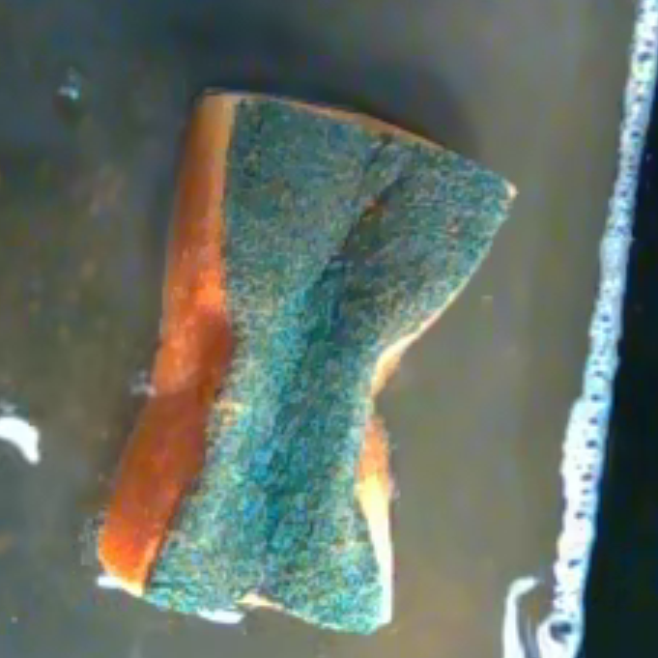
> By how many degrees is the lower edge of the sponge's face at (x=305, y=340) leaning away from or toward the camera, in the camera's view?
7° away
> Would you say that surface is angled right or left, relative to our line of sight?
Right
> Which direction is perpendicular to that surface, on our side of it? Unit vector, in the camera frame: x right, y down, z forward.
x=0.30, y=0.10, z=-0.95
